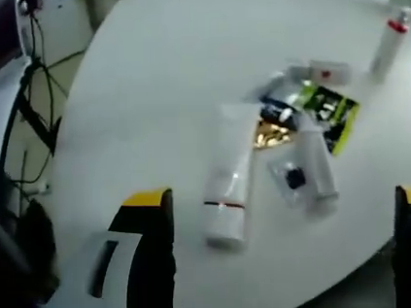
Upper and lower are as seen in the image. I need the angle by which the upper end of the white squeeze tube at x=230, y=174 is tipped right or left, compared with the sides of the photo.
right by 8°

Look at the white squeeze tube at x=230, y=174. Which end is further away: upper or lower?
upper

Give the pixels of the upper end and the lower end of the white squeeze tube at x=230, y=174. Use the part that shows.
x=242, y=101 and x=221, y=247

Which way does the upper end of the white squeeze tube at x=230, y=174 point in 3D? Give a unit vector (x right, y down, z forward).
[0.23, -0.80, 0.56]

